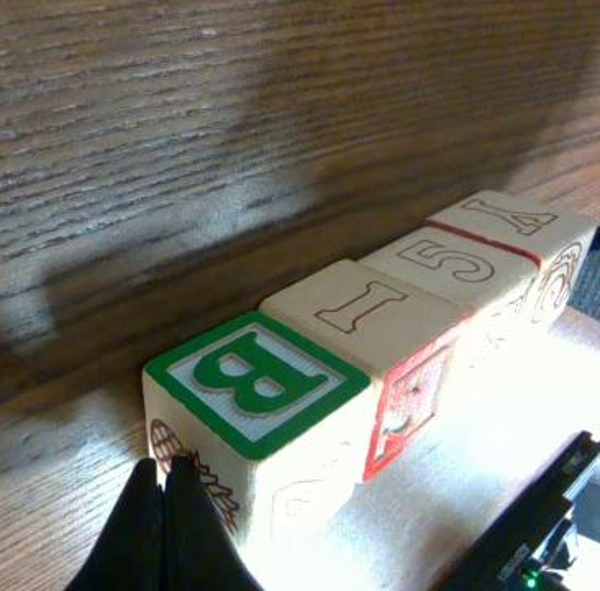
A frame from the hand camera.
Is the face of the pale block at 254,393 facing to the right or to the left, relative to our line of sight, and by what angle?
4 deg to the right
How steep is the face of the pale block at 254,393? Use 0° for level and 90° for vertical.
87 deg
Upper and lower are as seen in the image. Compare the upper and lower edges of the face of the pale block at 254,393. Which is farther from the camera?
the upper edge
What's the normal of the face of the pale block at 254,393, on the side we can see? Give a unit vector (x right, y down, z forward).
[0.09, -0.81, -0.57]
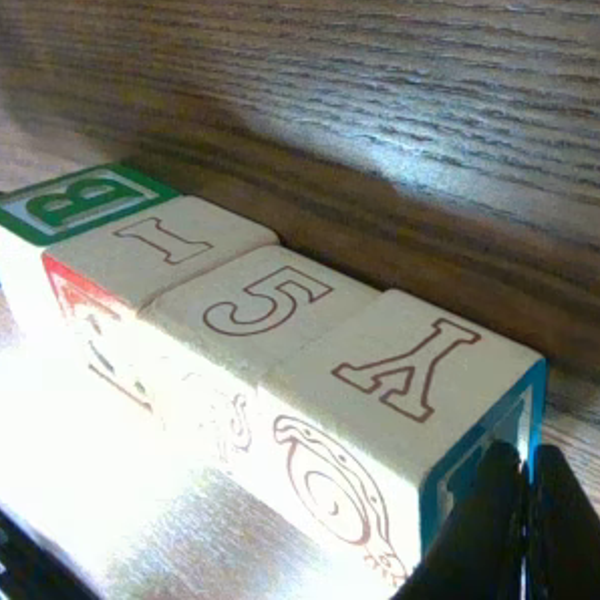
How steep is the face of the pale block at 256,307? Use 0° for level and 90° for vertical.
90 deg
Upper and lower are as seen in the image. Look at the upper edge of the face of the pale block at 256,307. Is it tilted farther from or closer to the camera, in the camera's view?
farther from the camera
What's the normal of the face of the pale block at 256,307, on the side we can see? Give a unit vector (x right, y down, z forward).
[-0.12, -0.83, -0.55]
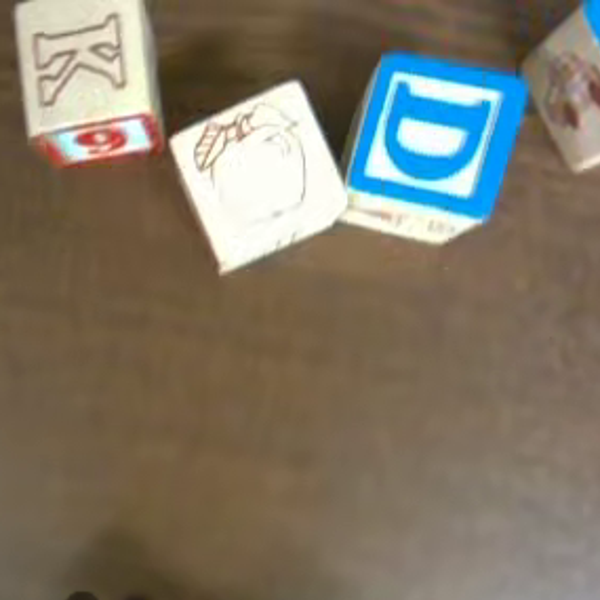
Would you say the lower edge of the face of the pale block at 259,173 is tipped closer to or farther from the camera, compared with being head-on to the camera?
closer to the camera
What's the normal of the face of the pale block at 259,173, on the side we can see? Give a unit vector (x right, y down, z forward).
[0.11, -0.07, -0.99]
